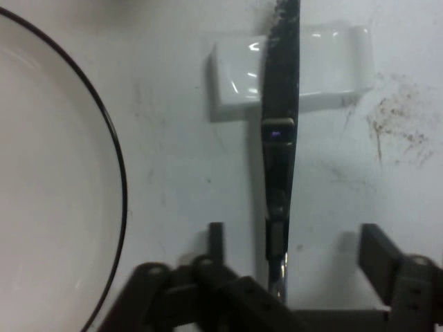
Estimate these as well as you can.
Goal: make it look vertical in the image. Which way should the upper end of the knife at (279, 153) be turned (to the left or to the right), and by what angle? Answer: Turn it left by 2 degrees.
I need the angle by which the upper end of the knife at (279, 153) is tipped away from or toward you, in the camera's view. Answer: Toward by 8 degrees.
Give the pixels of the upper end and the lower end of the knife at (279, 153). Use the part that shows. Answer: (285, 0) and (274, 301)
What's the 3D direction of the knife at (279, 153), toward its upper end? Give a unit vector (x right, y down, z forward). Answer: (0.01, -0.99, -0.15)
